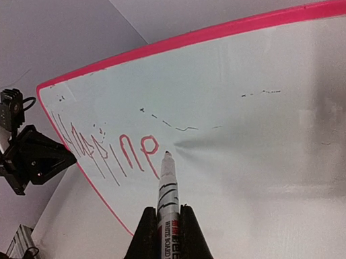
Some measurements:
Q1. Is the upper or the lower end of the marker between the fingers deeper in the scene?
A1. upper

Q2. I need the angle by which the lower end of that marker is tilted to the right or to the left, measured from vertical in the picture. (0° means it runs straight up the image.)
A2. 0°

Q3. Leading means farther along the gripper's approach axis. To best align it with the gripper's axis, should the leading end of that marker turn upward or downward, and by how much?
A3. turn it 17° up

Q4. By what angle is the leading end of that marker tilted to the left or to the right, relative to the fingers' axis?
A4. 0°

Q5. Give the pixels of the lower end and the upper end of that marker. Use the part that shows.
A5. (168, 258) and (168, 151)

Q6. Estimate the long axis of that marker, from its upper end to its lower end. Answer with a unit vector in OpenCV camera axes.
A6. [0.02, 0.29, -0.96]

